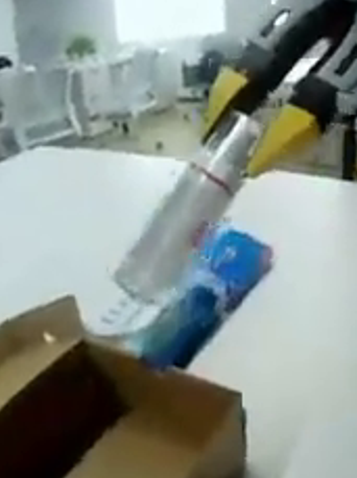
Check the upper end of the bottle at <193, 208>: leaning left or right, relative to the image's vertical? right
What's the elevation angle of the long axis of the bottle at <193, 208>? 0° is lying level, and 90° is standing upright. 49°
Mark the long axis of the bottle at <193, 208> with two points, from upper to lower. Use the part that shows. <251, 119> and <137, 299>
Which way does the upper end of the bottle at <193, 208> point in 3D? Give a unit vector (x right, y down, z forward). [0.53, -0.84, -0.12]
